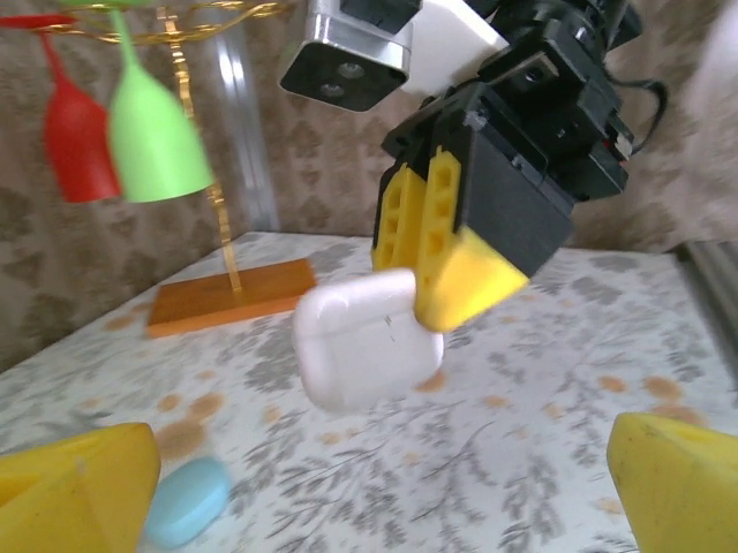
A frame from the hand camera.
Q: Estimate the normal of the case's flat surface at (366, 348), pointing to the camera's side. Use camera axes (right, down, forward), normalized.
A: [0.44, 0.05, -0.90]
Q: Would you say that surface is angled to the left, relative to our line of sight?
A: Nope.
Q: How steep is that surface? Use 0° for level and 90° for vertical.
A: 73°.
